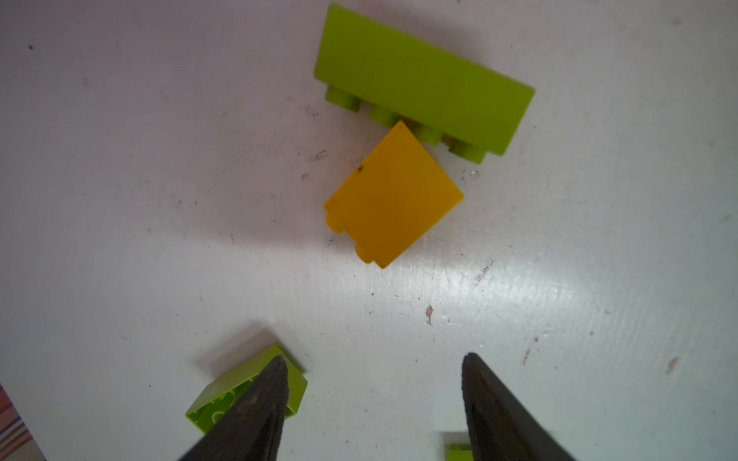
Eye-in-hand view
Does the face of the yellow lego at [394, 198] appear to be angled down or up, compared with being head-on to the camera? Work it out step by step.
Normal (right, down, forward): [-0.13, 0.34, -0.93]
Result: Down.
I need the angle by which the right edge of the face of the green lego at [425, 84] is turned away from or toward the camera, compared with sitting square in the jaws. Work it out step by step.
Normal (right, down, forward): [-0.14, 0.38, -0.91]
Line between the fingertips: [1.00, 0.00, 0.00]
Result: 8° toward the camera.
